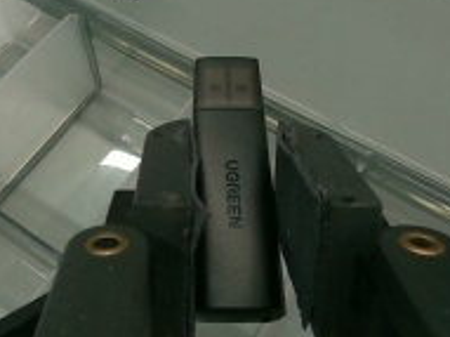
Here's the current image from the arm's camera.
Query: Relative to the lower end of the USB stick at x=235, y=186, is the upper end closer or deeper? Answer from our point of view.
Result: deeper
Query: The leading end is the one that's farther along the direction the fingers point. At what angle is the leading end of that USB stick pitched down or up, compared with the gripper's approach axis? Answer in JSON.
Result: {"direction": "up", "degrees": 47}
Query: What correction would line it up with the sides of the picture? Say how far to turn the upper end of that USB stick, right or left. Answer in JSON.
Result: {"turn": "right", "degrees": 3}
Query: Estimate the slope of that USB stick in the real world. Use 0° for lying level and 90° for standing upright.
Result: 6°
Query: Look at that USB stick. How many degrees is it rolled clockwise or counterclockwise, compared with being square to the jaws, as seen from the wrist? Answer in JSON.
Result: {"direction": "counterclockwise", "degrees": 2}
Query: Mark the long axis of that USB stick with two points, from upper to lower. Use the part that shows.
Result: x=227, y=58 and x=244, y=321
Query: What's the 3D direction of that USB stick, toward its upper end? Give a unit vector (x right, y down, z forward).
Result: [-0.05, -0.93, 0.35]
